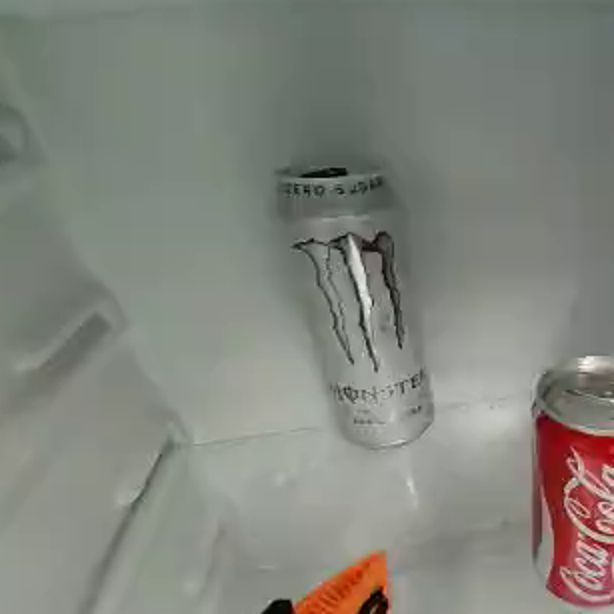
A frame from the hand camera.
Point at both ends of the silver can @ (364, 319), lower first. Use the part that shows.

(393, 445) and (329, 169)

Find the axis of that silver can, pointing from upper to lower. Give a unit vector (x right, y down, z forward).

[0.21, 0.91, 0.36]

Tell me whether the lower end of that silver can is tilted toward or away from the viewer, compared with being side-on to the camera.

away

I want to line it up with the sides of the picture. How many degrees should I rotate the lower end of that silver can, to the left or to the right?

turn it 13 deg left

